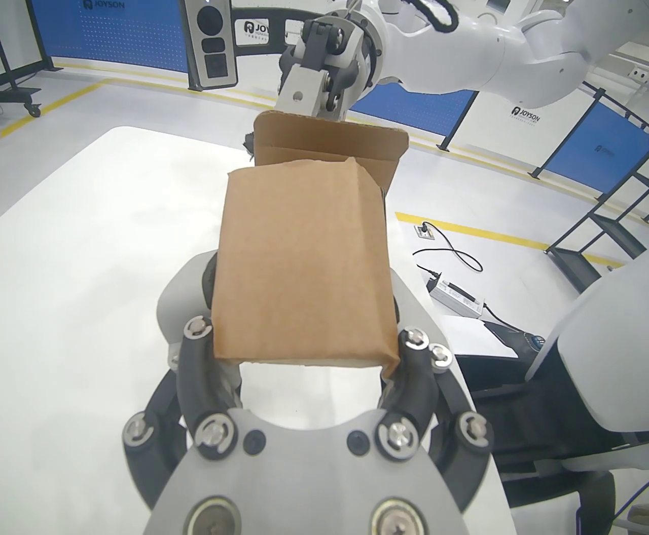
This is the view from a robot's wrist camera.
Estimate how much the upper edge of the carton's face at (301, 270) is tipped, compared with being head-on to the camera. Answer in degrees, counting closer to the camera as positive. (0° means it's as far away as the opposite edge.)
-20
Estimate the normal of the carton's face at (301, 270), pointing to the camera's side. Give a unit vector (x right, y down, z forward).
x=0.03, y=-0.36, z=-0.93
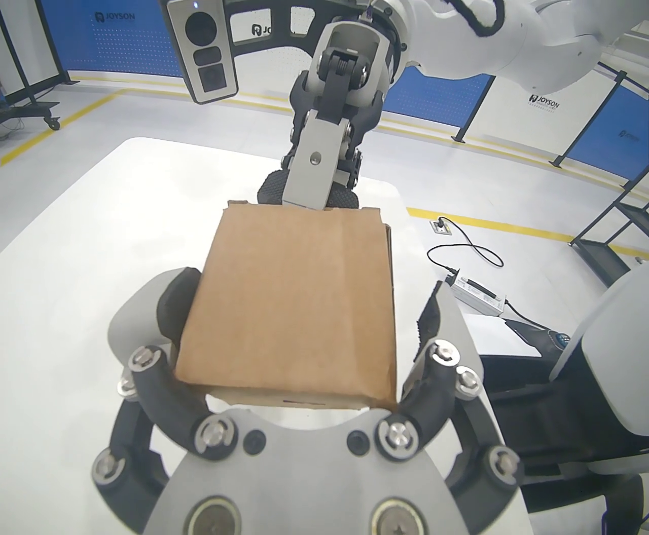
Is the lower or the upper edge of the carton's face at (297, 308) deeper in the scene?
Upper
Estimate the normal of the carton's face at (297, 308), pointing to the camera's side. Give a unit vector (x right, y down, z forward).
x=0.07, y=-0.53, z=-0.85
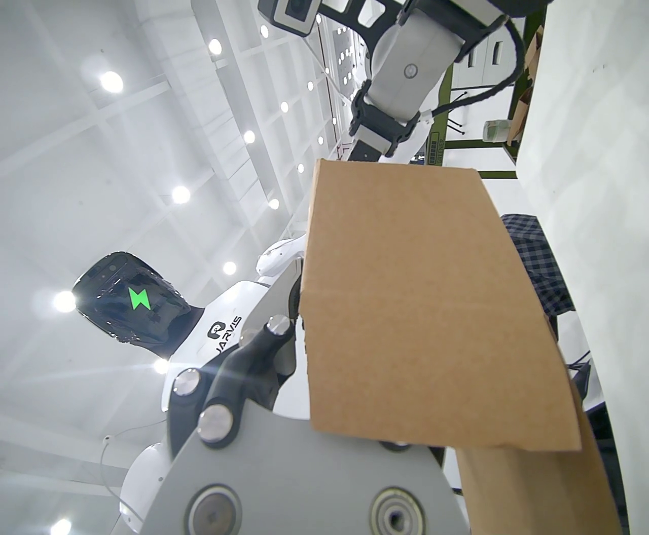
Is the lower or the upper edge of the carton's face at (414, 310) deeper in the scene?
Upper
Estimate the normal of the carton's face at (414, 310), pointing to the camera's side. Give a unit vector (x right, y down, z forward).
x=0.02, y=-0.59, z=-0.81
